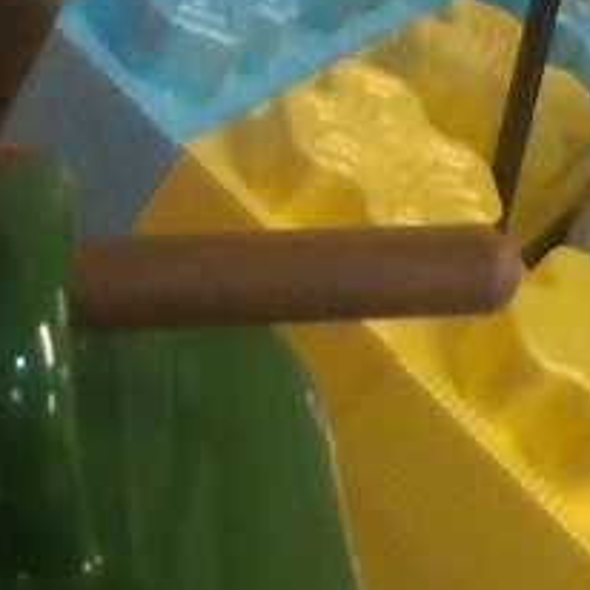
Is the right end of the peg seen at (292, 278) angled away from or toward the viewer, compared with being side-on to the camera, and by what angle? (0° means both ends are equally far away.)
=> Toward by 1 degree.
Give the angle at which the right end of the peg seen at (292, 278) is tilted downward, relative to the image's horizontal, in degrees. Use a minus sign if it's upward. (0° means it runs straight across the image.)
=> -2
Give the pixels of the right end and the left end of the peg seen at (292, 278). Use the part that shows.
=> (519, 269) and (71, 286)
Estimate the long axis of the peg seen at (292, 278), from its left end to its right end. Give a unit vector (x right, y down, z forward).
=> (1.00, -0.03, -0.01)
